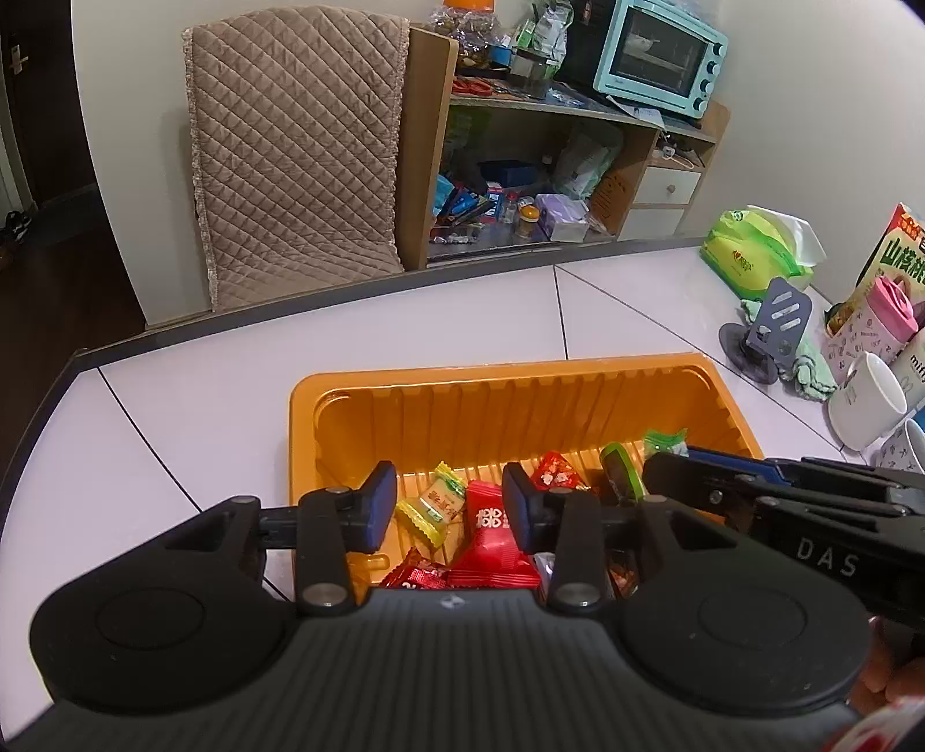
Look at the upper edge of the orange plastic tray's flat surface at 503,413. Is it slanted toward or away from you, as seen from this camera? toward me
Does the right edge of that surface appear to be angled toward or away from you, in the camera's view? away from me
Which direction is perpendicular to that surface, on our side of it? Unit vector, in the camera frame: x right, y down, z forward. (0.24, 0.59, -0.77)
